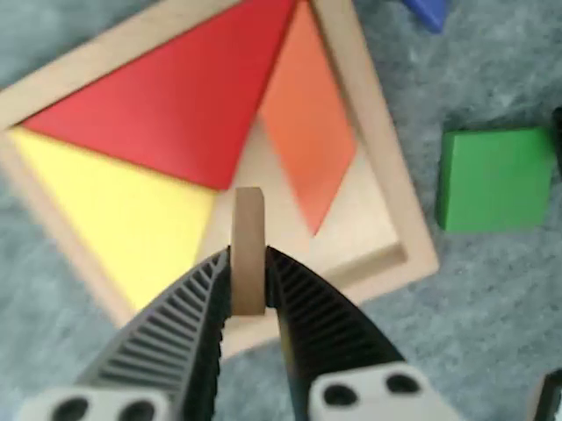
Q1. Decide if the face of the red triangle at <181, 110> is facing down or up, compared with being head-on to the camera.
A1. Down.

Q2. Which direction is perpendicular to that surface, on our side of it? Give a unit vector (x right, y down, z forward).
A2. x=0.01, y=0.41, z=-0.91

